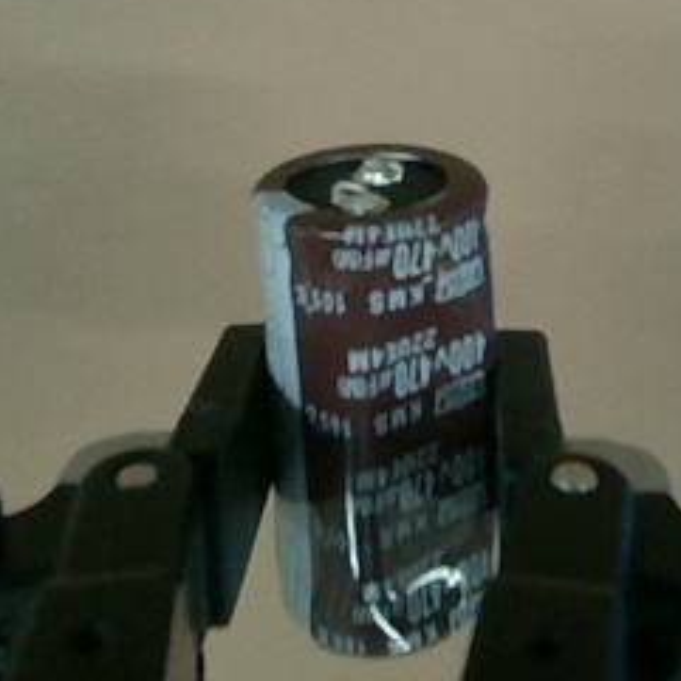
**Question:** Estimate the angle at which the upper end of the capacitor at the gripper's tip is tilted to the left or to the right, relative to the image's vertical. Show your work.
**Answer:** Ends: upper (379, 145); lower (398, 653)
Result: 2 deg to the left

